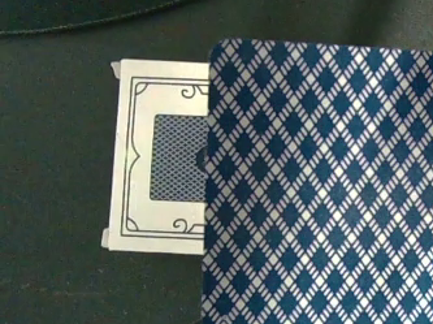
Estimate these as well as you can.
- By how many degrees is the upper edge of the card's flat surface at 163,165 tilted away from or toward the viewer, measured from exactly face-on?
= 2° away
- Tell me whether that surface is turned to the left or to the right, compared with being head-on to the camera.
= left
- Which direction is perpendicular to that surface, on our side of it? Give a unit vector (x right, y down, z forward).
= x=-0.37, y=-0.03, z=-0.93
